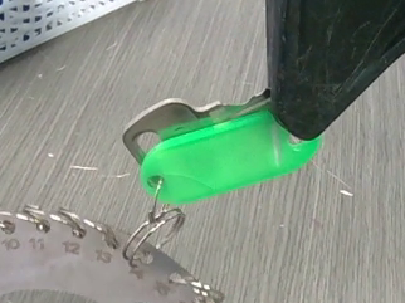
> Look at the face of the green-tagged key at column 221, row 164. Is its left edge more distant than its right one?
No
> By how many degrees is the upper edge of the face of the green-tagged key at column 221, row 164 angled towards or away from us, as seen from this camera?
29 degrees towards
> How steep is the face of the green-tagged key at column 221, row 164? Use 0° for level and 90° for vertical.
75 degrees
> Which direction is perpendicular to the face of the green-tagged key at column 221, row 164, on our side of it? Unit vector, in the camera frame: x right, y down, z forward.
(0.15, 0.46, -0.88)
